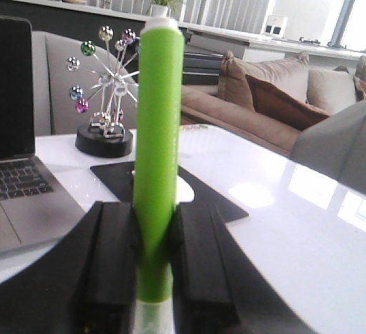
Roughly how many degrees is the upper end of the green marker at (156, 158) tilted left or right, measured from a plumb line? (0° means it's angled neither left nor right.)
11 deg left

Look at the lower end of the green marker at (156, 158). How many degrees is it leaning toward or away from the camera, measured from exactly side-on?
5 deg away

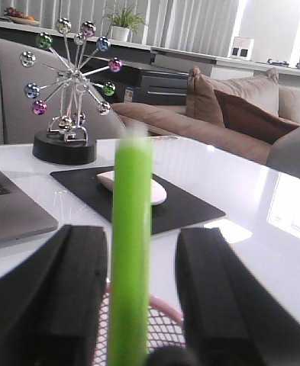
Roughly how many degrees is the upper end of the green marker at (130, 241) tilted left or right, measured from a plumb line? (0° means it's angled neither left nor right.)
9 deg left

